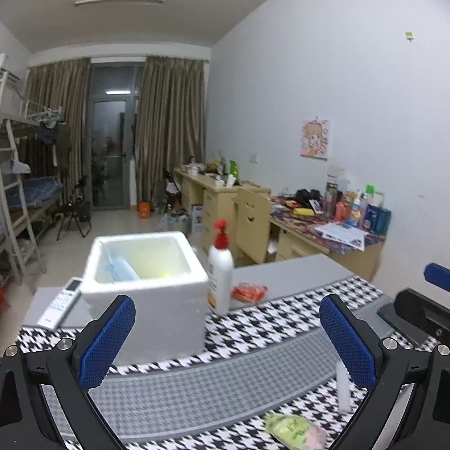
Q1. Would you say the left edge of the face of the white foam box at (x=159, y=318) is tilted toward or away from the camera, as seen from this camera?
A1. Toward the camera.

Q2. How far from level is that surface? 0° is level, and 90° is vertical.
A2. 89 deg.

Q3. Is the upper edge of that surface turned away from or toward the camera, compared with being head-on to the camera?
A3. Toward the camera.

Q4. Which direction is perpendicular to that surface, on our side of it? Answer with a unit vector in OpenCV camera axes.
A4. (0.37, 0.34, -0.87)

